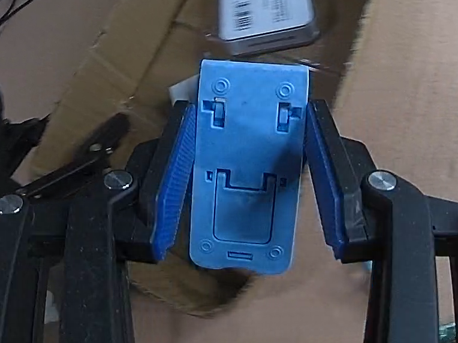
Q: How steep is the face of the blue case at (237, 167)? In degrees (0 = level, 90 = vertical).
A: 24°
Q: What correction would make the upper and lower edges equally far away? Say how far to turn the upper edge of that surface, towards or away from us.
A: turn it away from us by 13°
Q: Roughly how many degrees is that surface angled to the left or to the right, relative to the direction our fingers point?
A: to the left by 8°
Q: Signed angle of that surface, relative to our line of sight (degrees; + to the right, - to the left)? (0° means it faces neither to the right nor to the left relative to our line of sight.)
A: -9
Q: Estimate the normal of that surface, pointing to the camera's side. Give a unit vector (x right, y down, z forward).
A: x=-0.17, y=0.24, z=-0.96
